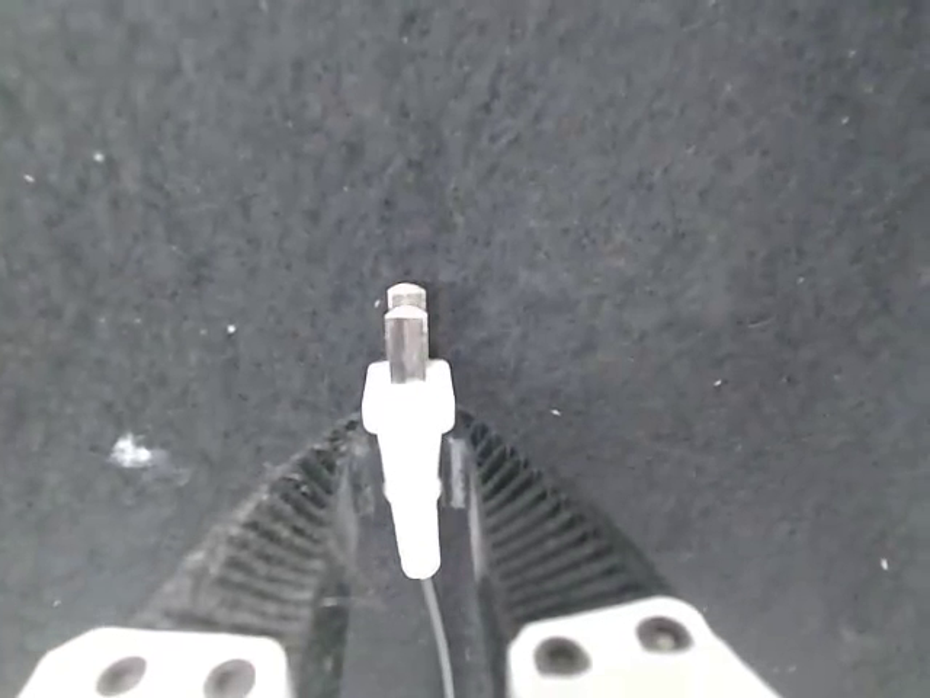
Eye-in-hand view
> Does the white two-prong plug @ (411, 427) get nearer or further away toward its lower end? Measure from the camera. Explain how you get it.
Ends: lower (417, 581); upper (406, 284)
Axis, upper to lower (right, down, forward): [0.01, 0.95, 0.33]
Result: further away
